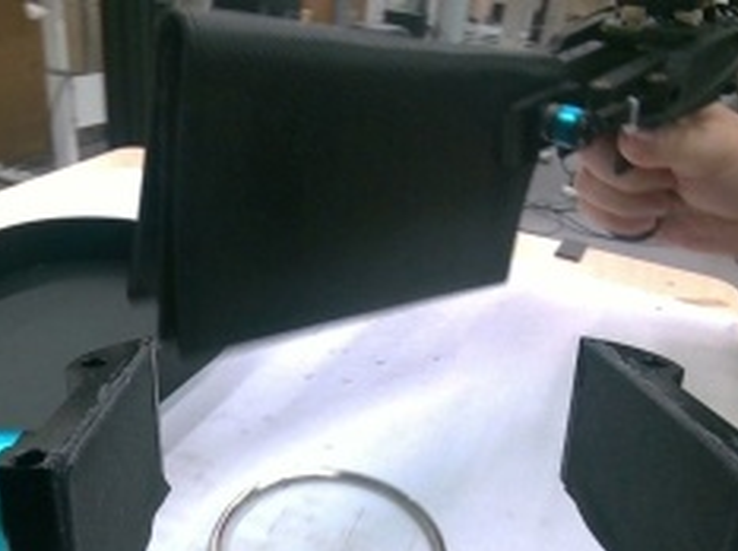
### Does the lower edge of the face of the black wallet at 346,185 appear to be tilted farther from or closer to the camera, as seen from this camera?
Farther

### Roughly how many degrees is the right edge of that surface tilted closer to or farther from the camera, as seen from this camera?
Farther by 42°

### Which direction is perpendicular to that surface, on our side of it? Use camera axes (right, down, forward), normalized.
[0.68, 0.25, -0.69]

